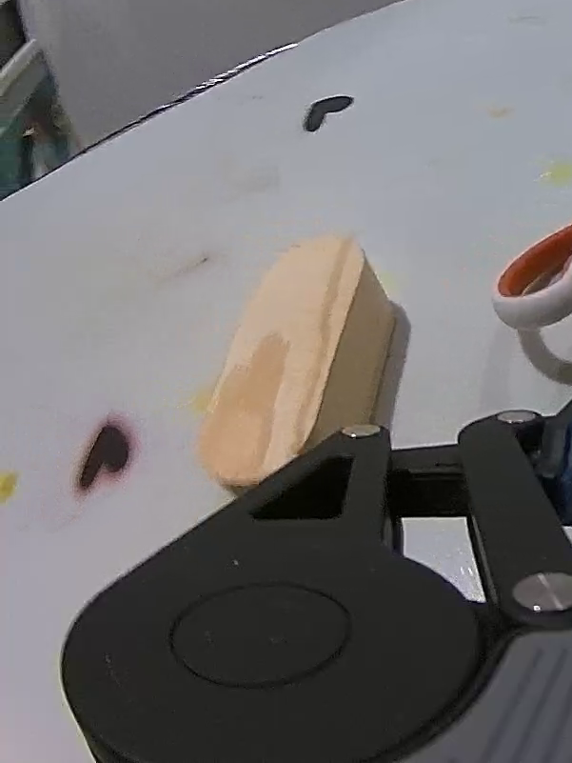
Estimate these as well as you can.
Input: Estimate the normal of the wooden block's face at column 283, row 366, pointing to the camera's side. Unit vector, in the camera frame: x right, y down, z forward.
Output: x=-0.48, y=-0.60, z=-0.64
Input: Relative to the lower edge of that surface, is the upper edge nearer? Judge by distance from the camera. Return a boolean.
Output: False
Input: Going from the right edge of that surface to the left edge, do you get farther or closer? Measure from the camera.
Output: Farther.
